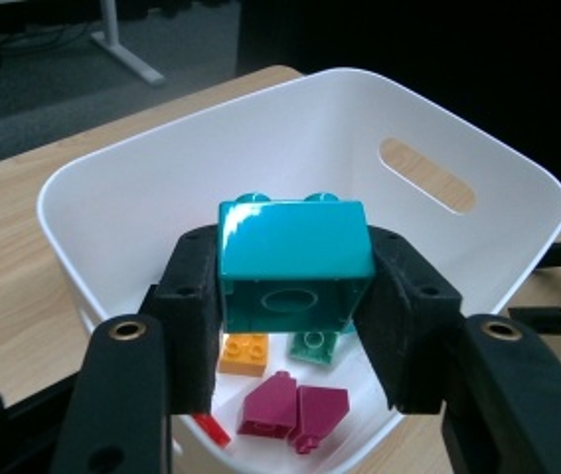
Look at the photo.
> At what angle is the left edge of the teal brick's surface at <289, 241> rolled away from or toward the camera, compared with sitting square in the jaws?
1 deg toward.
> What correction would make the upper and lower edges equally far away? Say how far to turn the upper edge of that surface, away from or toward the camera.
Turn it 29 deg toward the camera.
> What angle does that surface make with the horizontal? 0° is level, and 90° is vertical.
14 deg.
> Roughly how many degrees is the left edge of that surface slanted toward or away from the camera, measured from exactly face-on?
7 deg toward.
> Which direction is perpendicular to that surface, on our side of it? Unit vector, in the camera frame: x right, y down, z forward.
[0.08, -0.49, -0.87]
